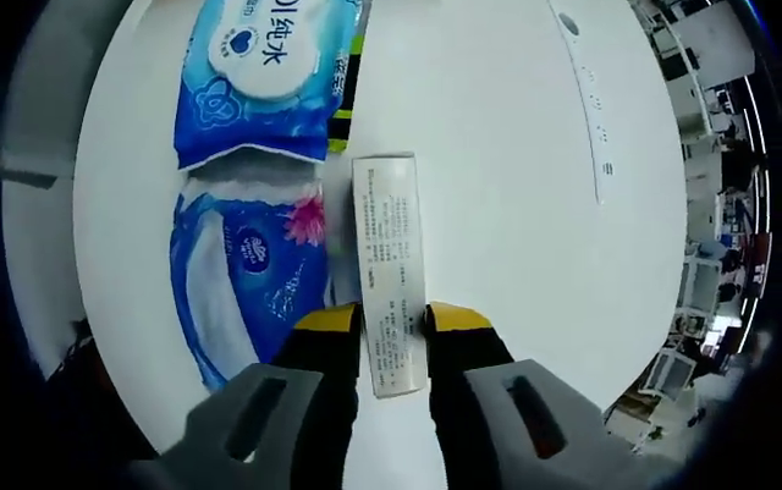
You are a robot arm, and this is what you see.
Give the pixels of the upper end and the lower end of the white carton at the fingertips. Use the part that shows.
(382, 156) and (401, 396)
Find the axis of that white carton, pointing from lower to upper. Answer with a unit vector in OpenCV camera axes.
x=-0.08, y=-1.00, z=0.00
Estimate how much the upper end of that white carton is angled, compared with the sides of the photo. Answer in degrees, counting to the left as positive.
5
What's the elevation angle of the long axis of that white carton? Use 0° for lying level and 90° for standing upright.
8 degrees.
